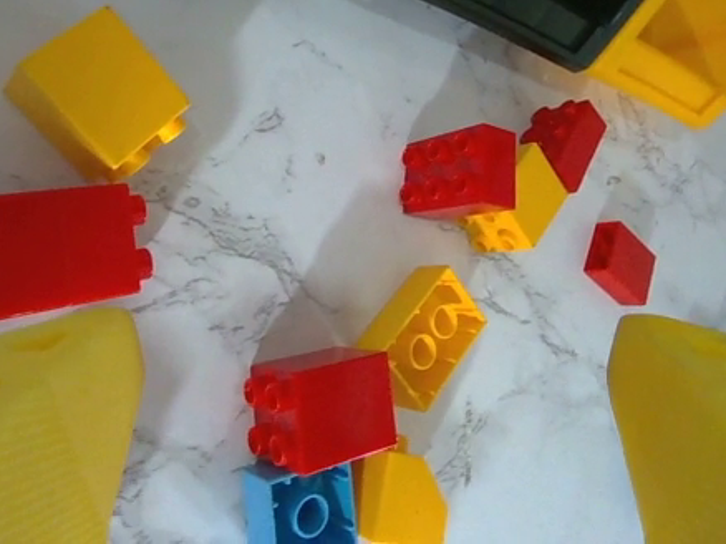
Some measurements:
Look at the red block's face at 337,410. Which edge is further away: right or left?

The right edge.

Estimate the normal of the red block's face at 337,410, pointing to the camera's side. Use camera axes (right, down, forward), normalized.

(0.58, -0.05, -0.81)

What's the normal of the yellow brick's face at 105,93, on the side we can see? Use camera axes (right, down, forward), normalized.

(0.54, 0.00, -0.84)

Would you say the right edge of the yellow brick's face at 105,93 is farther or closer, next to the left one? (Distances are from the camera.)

Farther.

